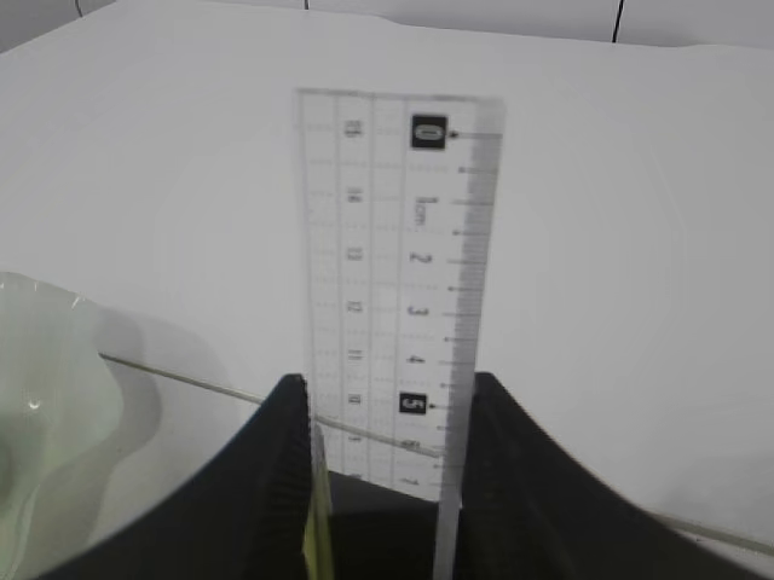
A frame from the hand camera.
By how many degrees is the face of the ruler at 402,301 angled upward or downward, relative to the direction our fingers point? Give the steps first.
Normal (right, down, forward): (-0.14, 0.52, -0.84)
Fingers: (-0.02, -0.45, 0.89)
Result: Down by 5°.

